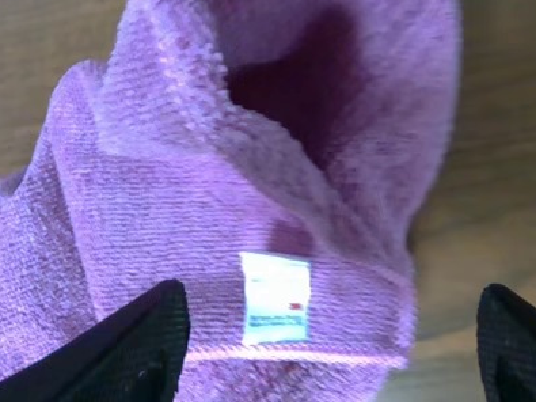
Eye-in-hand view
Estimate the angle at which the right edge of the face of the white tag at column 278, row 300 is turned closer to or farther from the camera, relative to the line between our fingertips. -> 5 deg closer.
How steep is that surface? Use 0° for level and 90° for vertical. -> 3 deg.
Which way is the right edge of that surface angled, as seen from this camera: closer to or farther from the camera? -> Closer.
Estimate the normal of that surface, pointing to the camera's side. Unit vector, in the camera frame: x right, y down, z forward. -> x=-0.22, y=-0.03, z=-0.97
